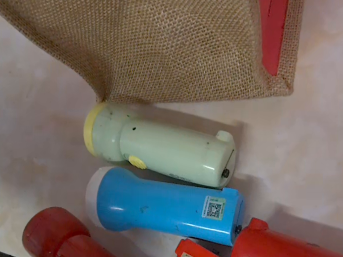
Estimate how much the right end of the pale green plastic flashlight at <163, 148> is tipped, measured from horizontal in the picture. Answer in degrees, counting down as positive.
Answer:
18
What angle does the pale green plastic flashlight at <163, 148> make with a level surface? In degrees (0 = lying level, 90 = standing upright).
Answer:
5°
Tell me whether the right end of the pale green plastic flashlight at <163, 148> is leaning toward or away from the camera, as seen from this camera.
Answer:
toward
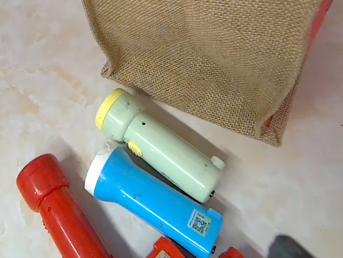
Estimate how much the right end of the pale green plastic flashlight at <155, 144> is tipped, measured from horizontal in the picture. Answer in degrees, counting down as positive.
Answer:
40
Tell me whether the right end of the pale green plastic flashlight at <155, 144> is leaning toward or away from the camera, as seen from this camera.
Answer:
toward
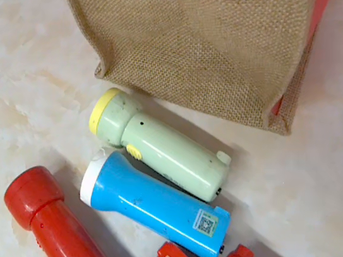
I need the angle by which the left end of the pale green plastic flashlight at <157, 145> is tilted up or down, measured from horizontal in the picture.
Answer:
34° up
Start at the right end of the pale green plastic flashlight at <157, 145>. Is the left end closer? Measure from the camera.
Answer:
no
